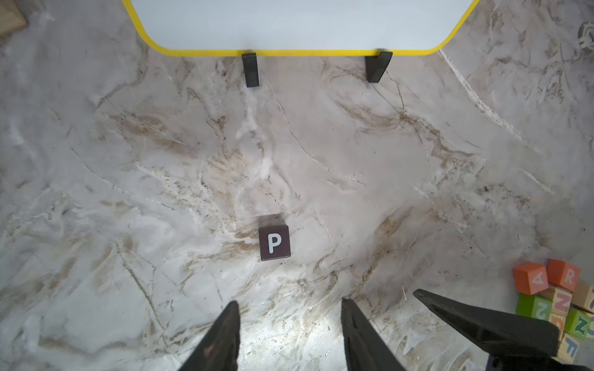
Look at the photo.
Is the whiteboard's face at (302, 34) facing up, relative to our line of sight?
no
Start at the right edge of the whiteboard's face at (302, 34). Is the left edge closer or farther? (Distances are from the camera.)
closer
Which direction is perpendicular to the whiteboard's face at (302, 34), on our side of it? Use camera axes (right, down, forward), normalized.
(0.16, 0.90, -0.40)
